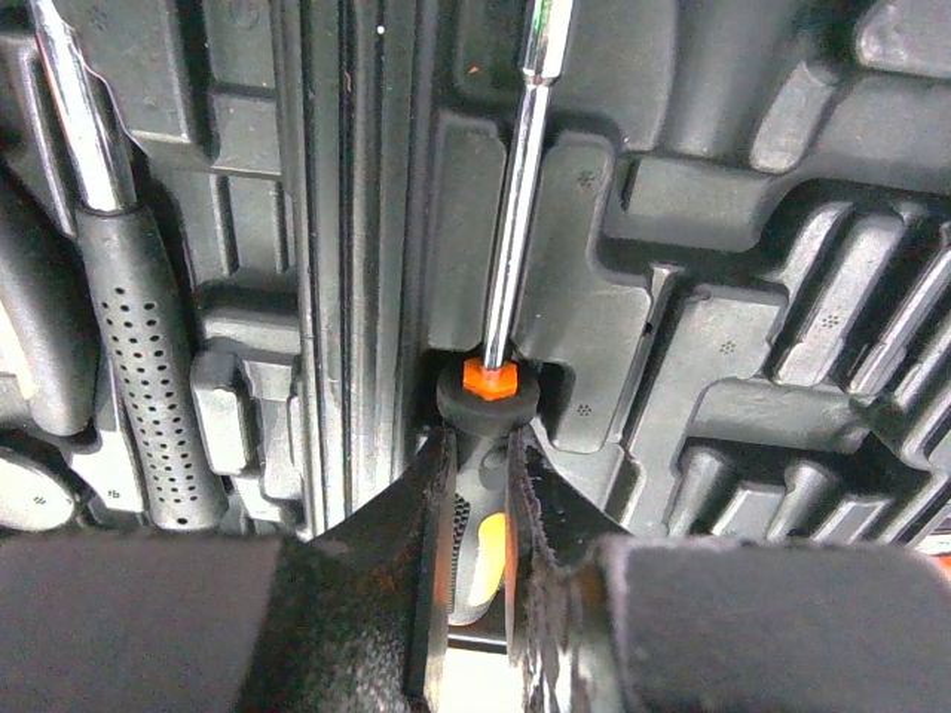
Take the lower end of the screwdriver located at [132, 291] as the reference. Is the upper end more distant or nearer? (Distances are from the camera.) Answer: nearer
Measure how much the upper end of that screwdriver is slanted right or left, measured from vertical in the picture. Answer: 15 degrees left
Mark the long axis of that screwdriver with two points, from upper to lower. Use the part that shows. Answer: [53, 0] and [196, 531]
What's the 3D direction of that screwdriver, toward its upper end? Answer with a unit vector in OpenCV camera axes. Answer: (0.11, -0.82, -0.57)
